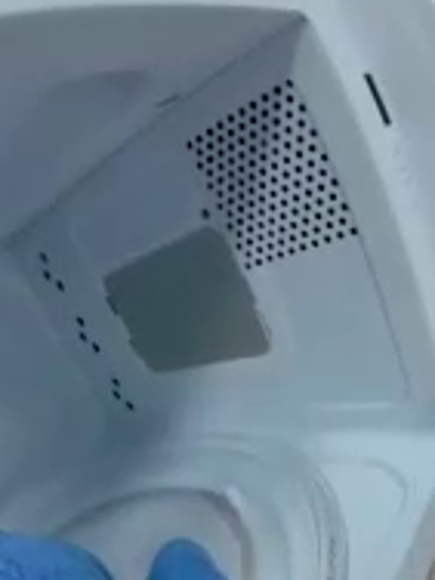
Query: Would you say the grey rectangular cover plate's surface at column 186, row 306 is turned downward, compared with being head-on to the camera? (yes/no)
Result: Yes.
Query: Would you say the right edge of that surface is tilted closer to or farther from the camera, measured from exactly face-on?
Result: Closer.
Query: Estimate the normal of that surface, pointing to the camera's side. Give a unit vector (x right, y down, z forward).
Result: x=-0.55, y=0.38, z=-0.74
